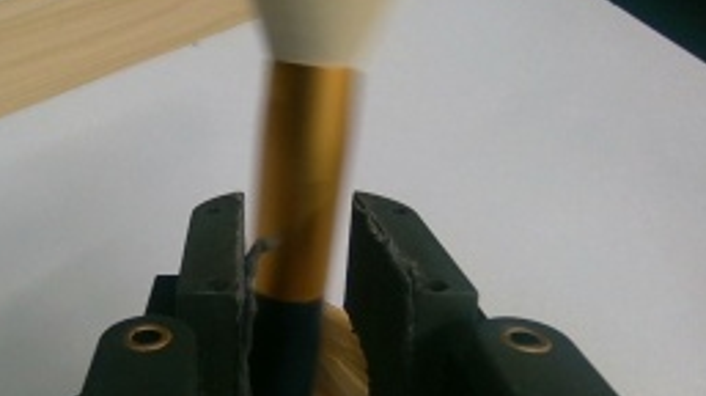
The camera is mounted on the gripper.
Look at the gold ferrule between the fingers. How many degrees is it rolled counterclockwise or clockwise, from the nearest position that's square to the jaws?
CW by 5 degrees
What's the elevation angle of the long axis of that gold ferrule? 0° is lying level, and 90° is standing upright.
55 degrees
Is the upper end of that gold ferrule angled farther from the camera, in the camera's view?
No
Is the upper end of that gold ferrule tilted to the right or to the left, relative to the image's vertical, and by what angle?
Right by 7 degrees
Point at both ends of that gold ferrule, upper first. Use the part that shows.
(316, 64) and (289, 301)
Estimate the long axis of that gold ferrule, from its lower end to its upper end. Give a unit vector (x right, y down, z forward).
x=0.13, y=-0.95, z=-0.27
